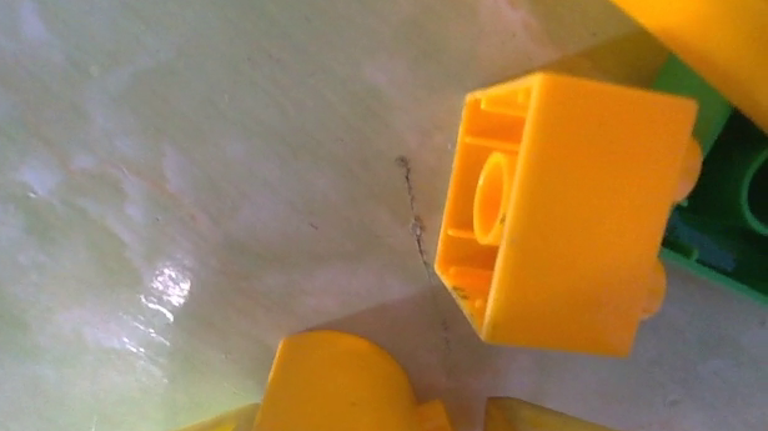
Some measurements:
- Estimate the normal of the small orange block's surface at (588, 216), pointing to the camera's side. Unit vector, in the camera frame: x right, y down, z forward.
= [0.07, 0.17, -0.98]
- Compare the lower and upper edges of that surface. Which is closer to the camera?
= Upper.
